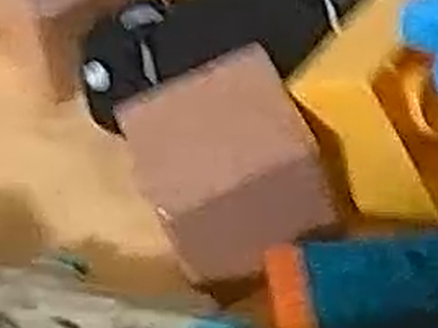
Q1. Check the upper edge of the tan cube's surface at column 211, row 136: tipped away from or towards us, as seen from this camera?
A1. Away

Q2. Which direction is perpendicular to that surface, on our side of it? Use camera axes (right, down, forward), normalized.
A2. [-0.29, -0.60, -0.75]

